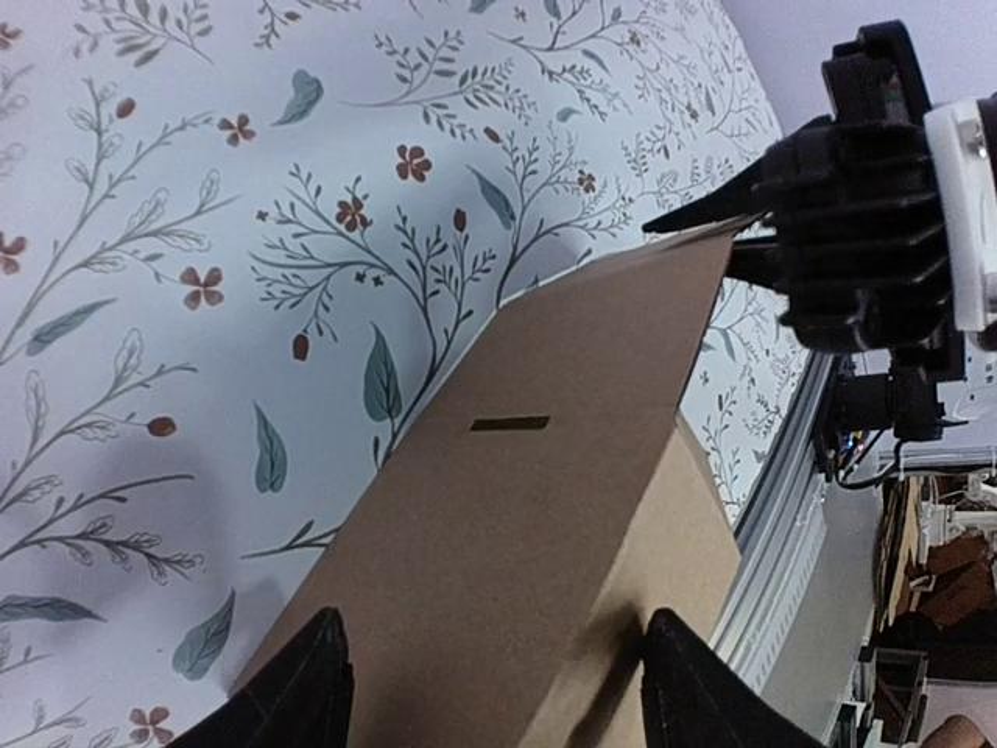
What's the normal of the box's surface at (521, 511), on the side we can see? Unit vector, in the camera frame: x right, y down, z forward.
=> x=-0.58, y=-0.68, z=-0.44
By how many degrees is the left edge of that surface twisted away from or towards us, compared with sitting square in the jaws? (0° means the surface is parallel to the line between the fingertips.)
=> away by 36 degrees
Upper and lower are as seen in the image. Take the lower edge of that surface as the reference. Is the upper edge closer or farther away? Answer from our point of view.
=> farther away
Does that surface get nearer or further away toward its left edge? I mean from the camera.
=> further away
